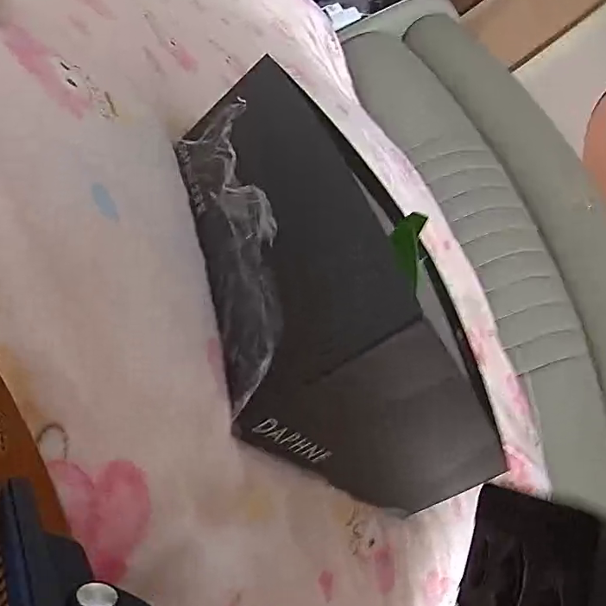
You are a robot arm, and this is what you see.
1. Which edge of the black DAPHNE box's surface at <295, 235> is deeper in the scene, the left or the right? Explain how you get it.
Normal (right, down, forward): [-0.48, -0.43, -0.76]
Result: Left
